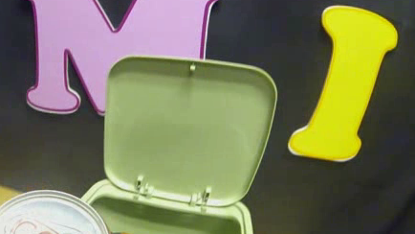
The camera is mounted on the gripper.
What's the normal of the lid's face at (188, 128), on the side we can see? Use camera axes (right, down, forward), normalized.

[-0.04, 0.33, -0.94]

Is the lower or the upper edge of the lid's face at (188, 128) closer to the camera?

Upper.

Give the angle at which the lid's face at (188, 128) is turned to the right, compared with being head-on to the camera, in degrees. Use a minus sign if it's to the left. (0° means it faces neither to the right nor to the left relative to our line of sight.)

-6

